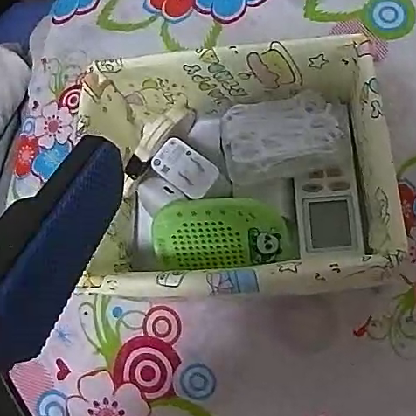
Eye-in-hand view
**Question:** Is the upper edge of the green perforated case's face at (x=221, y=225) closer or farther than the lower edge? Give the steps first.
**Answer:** Normal (right, down, forward): x=-0.11, y=0.49, z=-0.86
Result: closer

